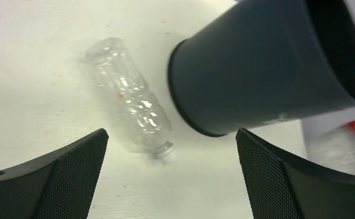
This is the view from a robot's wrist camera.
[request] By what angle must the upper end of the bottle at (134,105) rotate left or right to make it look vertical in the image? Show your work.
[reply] Ends: upper (96,44); lower (169,163)
Result: turn it right by 32 deg
